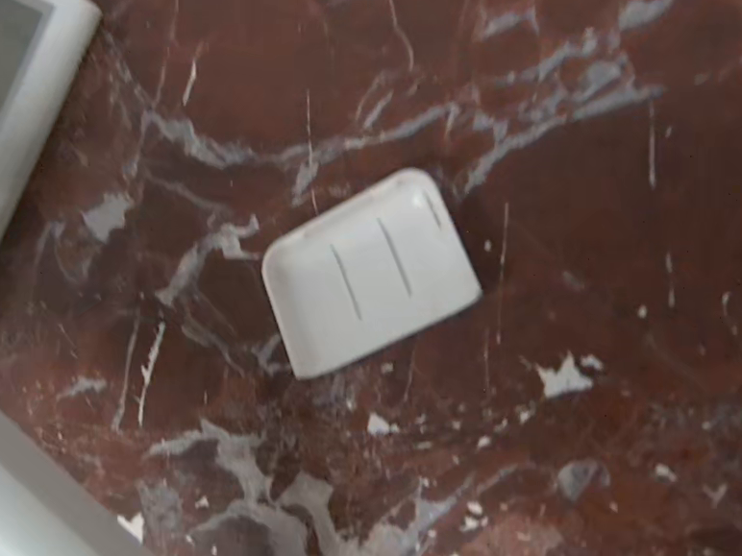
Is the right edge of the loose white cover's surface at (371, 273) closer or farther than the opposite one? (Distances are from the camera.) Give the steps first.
Normal (right, down, forward): (-0.17, 0.04, -0.98)
Result: closer
